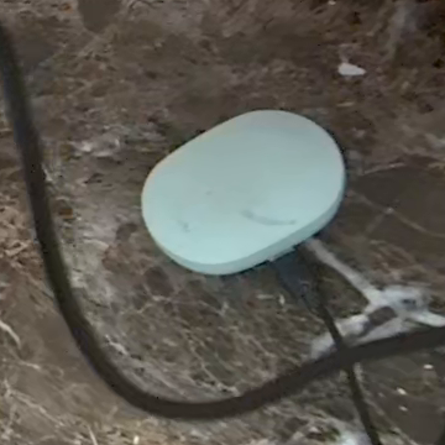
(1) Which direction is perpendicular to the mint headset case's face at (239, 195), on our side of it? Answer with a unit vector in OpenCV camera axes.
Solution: x=-0.04, y=-0.24, z=-0.97
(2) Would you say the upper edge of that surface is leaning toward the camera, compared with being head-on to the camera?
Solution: no
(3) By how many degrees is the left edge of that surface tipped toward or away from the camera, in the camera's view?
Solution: away by 1°
